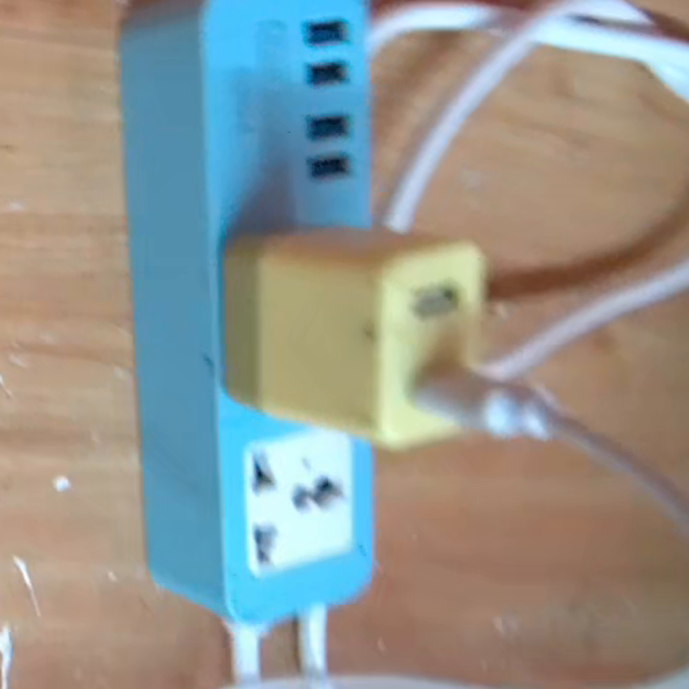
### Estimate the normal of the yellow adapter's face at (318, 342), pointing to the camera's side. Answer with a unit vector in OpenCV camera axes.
(-0.65, 0.18, -0.74)

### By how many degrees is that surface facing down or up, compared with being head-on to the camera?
14 degrees down

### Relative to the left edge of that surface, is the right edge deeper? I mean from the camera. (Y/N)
N

